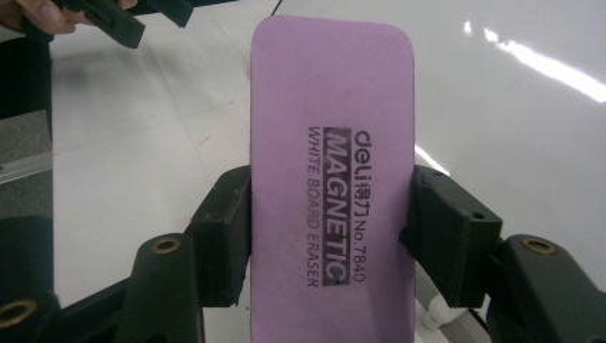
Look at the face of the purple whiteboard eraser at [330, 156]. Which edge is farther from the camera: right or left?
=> The right edge
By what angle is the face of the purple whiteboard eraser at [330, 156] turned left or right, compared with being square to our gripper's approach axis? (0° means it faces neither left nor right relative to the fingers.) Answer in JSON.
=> {"direction": "right", "degrees": 4}
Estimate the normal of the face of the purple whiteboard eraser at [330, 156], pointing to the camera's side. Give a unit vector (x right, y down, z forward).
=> [0.08, 0.03, -1.00]
